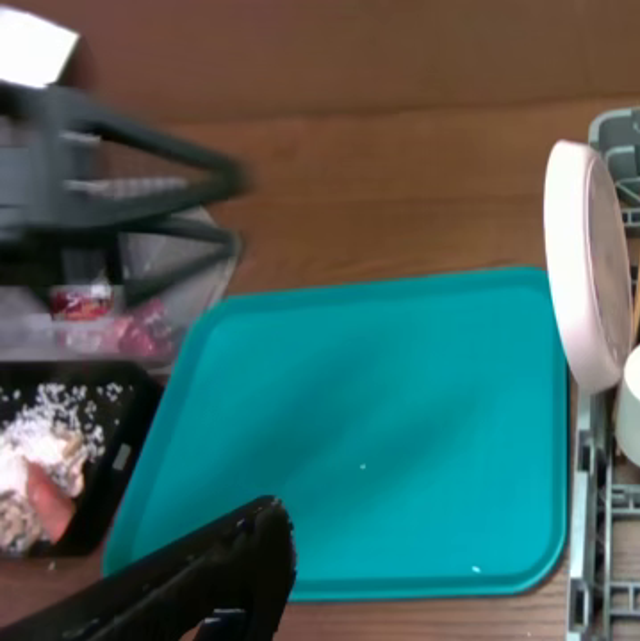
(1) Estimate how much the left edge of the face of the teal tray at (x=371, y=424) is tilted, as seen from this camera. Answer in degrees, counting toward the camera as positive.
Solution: -28
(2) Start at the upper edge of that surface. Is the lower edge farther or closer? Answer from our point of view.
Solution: Closer.
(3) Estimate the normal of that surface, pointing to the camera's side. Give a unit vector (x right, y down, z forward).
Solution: [-0.48, -0.51, -0.71]
